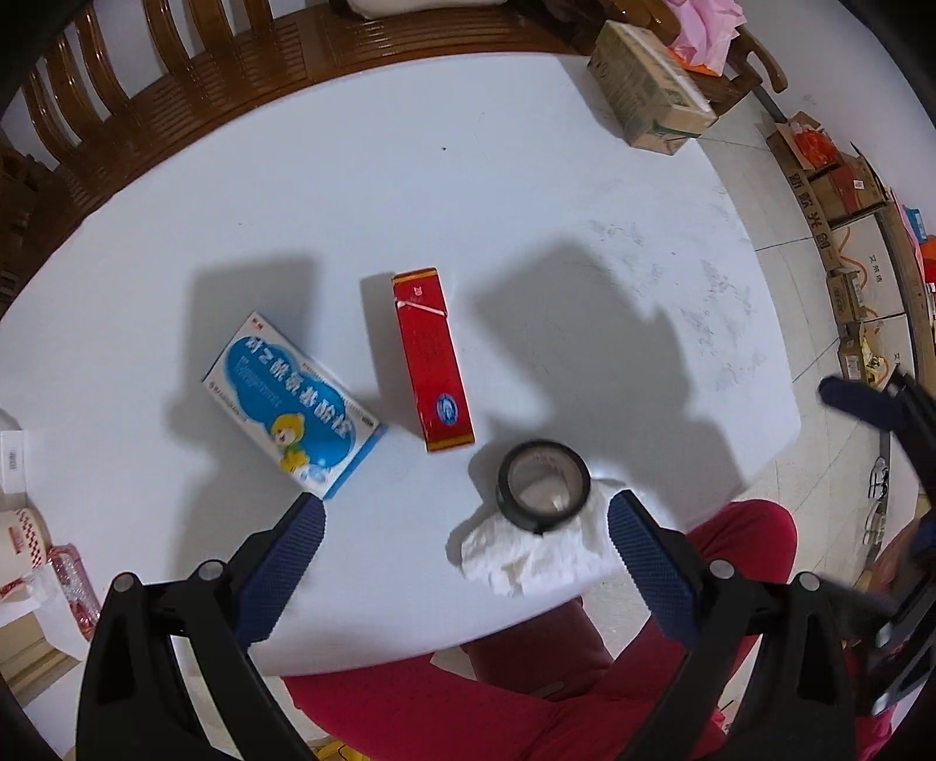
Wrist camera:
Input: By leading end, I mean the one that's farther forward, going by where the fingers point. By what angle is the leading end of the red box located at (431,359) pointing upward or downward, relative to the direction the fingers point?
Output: 75 degrees upward
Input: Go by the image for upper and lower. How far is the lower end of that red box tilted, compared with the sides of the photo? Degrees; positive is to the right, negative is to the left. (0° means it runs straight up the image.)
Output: 11
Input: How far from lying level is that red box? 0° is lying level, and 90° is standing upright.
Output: 0 degrees
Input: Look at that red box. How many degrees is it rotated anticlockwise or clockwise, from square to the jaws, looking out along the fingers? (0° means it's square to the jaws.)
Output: 12 degrees anticlockwise
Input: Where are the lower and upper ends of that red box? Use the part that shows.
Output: (449,448) and (415,270)
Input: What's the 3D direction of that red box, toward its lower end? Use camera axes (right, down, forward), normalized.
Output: (0.19, 0.98, -0.03)
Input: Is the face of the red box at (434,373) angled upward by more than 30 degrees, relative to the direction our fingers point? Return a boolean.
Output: false
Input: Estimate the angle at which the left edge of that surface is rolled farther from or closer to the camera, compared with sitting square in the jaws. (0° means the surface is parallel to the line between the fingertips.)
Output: 11 degrees closer to the camera
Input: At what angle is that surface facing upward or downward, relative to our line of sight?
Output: 5 degrees upward
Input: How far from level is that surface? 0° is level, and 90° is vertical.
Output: 6 degrees
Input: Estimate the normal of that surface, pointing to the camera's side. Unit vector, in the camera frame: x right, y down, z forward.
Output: (0.22, -0.07, -0.97)
